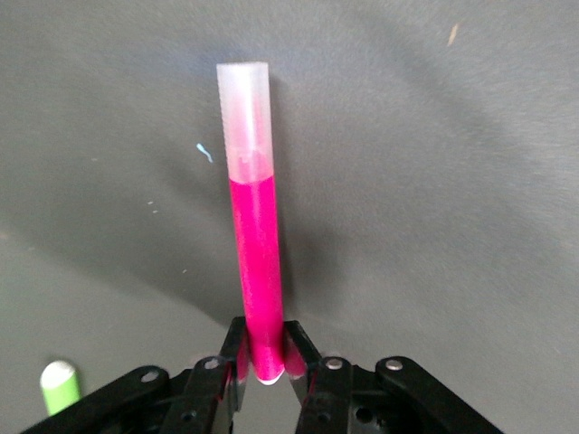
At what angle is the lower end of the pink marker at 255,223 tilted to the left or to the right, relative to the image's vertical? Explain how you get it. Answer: Ends: lower 268,384; upper 242,63
Result: right by 5°
